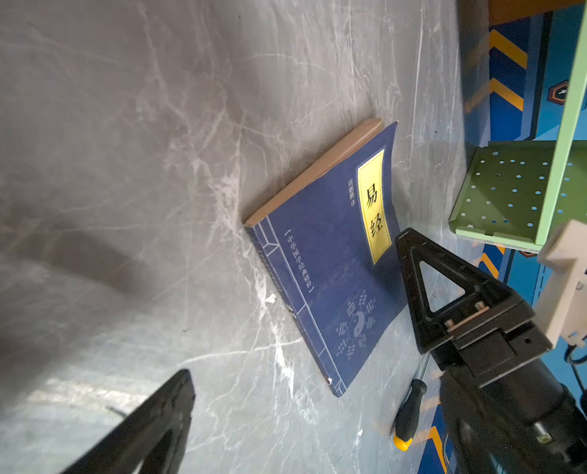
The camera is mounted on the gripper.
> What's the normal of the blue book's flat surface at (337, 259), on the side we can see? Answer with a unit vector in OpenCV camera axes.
[0.66, 0.24, -0.71]
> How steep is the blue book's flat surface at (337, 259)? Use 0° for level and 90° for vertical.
3°
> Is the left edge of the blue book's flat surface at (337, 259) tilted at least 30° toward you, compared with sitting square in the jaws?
yep
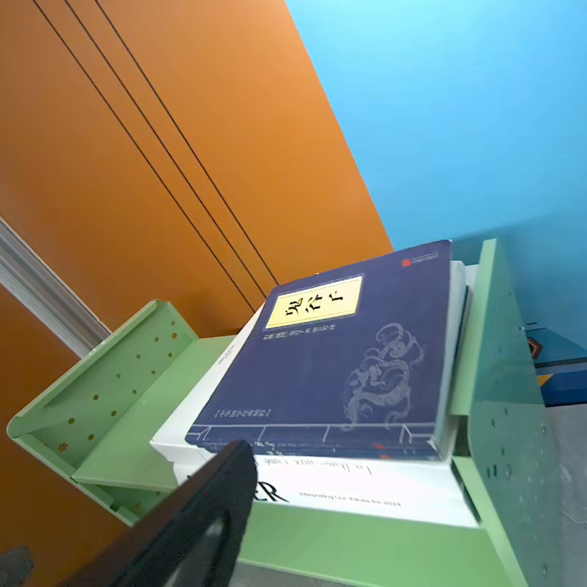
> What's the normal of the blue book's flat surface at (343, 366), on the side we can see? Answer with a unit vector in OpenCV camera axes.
[-0.59, -0.62, -0.52]
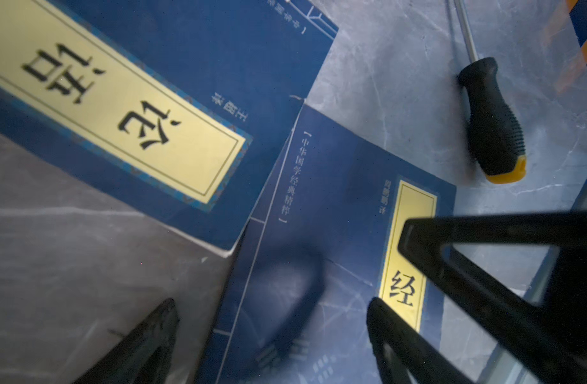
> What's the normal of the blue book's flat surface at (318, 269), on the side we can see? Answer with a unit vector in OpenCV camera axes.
[0.40, -0.07, -0.92]
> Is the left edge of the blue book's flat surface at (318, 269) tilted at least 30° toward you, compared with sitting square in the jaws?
nope
